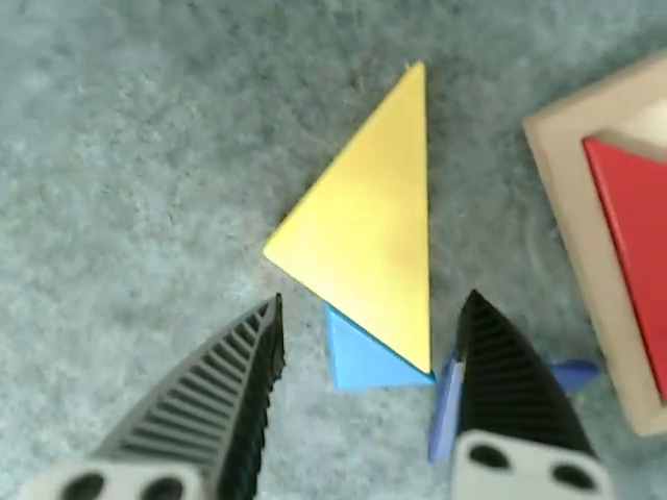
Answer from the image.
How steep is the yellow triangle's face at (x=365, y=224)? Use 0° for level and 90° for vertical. 2 deg
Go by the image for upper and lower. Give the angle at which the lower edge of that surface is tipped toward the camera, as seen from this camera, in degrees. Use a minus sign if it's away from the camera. -17
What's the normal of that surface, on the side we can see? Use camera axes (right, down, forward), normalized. [-0.04, 0.35, -0.94]
